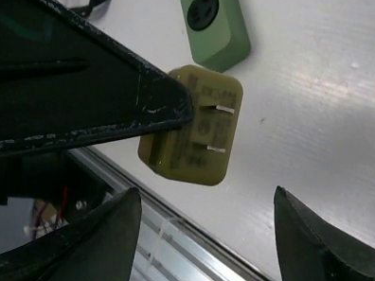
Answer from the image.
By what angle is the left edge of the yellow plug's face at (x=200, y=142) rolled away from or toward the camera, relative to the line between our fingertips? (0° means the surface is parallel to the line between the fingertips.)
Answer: 20 degrees toward
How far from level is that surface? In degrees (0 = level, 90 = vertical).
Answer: 60 degrees
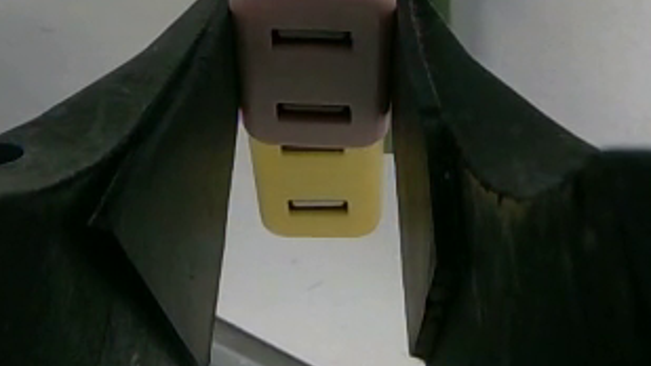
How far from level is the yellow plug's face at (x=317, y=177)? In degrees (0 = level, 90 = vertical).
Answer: 7 degrees
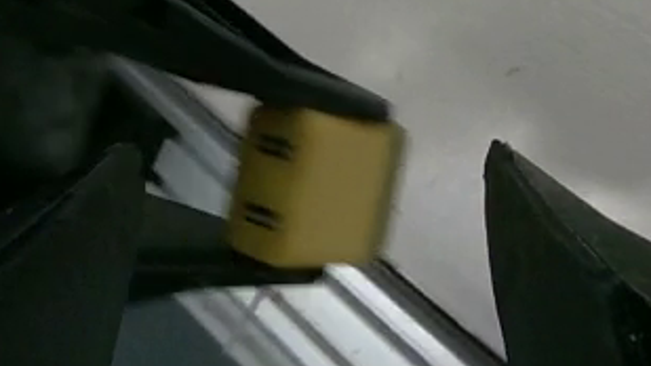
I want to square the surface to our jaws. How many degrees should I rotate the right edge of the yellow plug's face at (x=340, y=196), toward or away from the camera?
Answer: Turn it 42 degrees toward the camera
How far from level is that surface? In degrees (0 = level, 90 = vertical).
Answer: 77 degrees
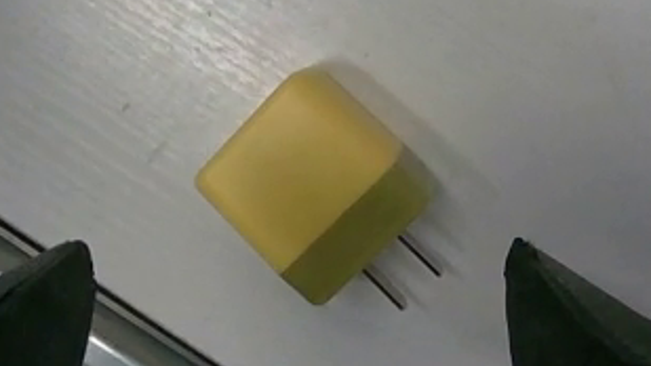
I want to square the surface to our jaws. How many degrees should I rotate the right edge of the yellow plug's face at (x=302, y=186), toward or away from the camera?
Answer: Turn it 11 degrees away from the camera
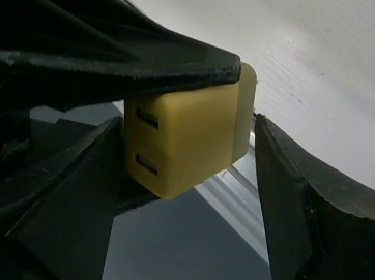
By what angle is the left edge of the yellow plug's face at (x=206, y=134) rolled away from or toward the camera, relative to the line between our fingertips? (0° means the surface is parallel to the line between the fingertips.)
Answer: 42 degrees toward
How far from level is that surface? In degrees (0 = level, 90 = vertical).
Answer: 78 degrees
